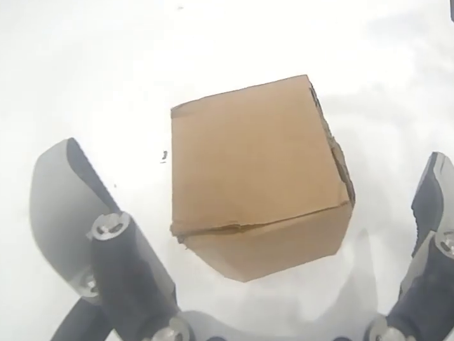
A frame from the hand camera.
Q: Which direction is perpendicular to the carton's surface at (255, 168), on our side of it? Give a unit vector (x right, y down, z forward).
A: (-0.23, -0.47, -0.85)
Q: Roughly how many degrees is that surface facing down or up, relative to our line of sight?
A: 29° up
